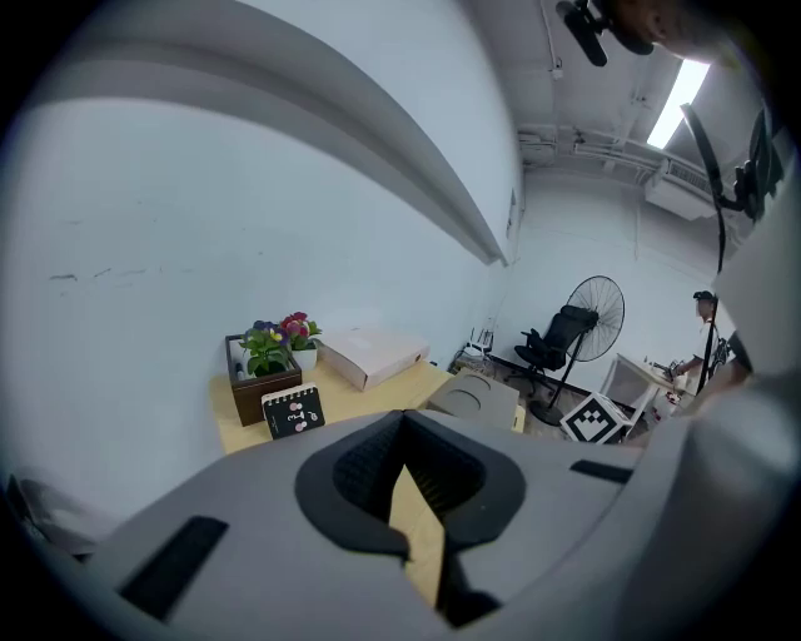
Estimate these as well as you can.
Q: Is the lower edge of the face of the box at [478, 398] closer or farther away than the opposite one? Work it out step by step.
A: Normal (right, down, forward): x=0.21, y=-0.94, z=-0.28
Result: closer
